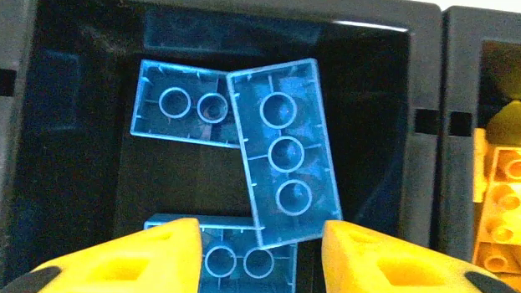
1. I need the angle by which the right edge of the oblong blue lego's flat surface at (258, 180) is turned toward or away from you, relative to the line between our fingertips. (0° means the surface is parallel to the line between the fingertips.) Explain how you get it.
Normal (right, down, forward): (-0.02, 0.05, -1.00)
Line between the fingertips: (1.00, 0.01, -0.01)
Result: 1 deg toward
